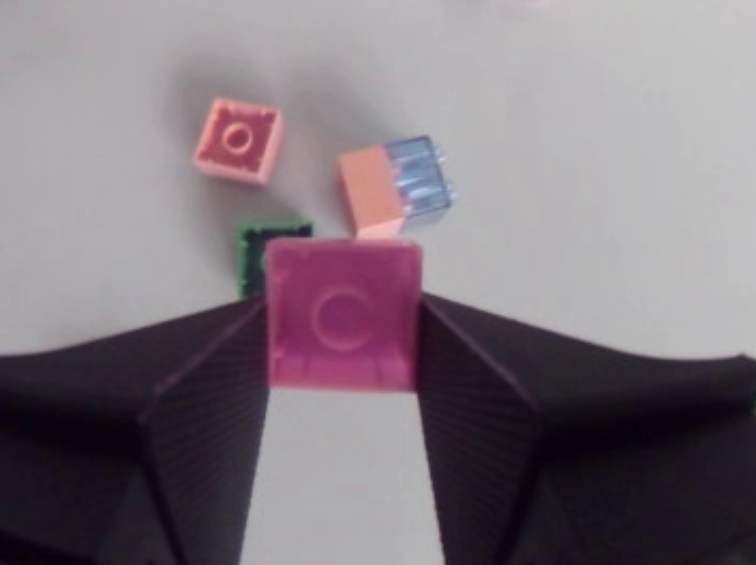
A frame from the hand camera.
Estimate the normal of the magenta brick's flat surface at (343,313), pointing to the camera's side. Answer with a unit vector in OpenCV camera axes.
[0.05, 0.12, -0.99]
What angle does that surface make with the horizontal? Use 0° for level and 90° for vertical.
11 degrees
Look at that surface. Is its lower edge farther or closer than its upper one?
farther
